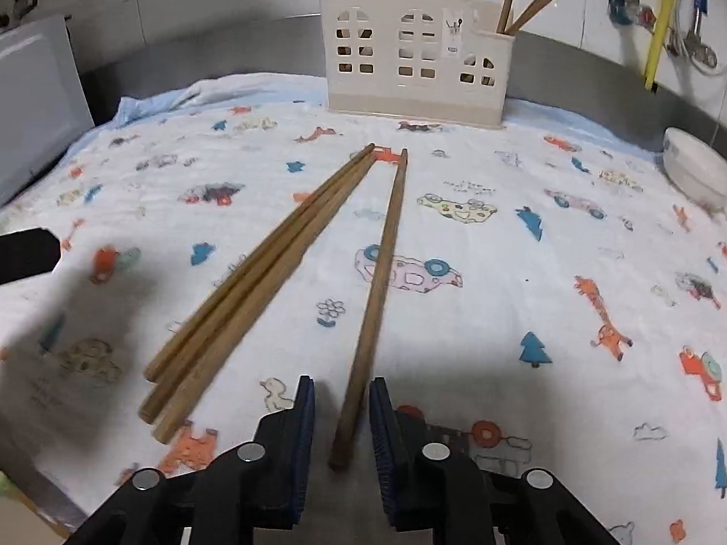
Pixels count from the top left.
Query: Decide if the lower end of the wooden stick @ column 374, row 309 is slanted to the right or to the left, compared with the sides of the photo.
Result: Left
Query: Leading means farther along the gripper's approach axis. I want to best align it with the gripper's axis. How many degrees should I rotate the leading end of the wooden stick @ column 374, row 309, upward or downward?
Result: Turn it down by 36°
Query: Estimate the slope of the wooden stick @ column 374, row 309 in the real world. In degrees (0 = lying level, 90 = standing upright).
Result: 0°
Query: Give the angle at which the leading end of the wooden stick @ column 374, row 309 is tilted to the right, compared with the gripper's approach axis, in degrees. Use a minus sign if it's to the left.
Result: 16
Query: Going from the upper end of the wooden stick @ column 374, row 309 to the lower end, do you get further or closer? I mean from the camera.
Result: Closer
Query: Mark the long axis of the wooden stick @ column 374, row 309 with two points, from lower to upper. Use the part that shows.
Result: column 337, row 469 and column 405, row 148
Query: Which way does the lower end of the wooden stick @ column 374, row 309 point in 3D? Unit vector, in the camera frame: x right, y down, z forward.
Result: [-0.18, 0.69, -0.70]
